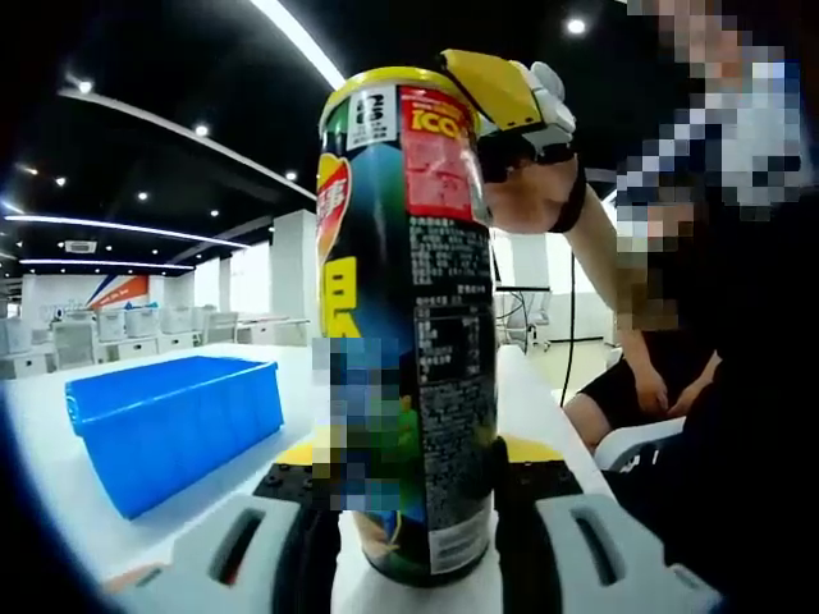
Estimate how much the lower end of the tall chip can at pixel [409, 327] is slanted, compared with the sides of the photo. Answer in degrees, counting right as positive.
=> 3
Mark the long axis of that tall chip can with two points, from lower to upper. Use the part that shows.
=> [427, 585] and [397, 67]
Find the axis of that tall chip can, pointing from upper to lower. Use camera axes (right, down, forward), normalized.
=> [0.06, 1.00, -0.01]
